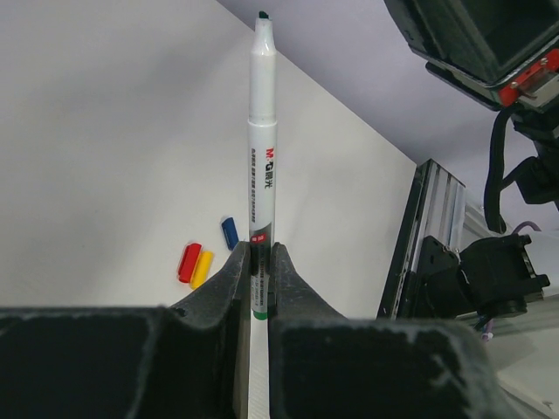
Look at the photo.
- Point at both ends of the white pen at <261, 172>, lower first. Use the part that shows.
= <260, 319> and <263, 11>
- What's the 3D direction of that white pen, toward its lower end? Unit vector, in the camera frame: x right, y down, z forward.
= x=-0.04, y=0.83, z=0.56
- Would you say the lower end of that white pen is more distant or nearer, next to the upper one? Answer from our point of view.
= more distant
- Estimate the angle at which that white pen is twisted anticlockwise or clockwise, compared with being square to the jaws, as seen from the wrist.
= 3° clockwise
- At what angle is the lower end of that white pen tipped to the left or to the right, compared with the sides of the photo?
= 1° to the left
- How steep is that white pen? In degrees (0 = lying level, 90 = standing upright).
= 54°
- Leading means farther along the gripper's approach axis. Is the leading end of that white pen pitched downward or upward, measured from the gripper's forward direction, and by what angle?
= 75° upward
